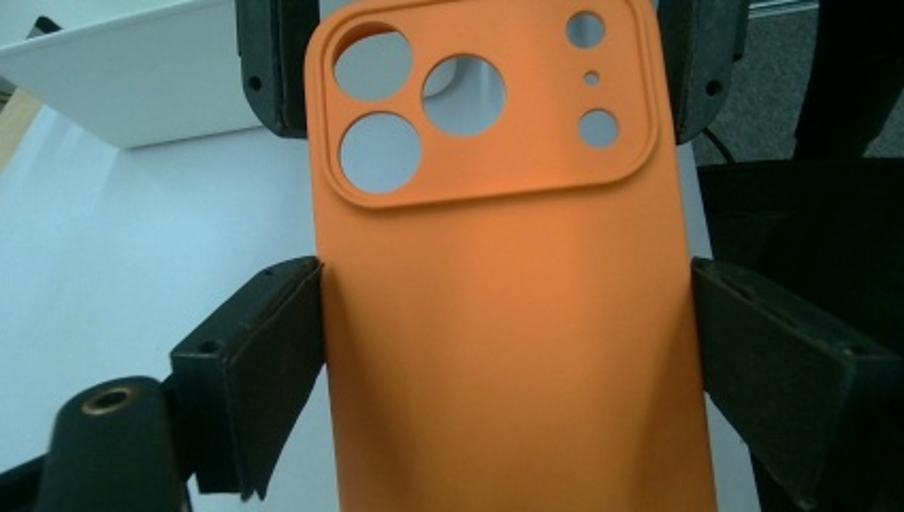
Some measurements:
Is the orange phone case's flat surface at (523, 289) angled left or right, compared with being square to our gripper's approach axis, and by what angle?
Left by 5 degrees

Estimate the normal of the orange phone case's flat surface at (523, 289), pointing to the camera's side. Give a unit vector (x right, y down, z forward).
[-0.08, -0.06, -0.99]

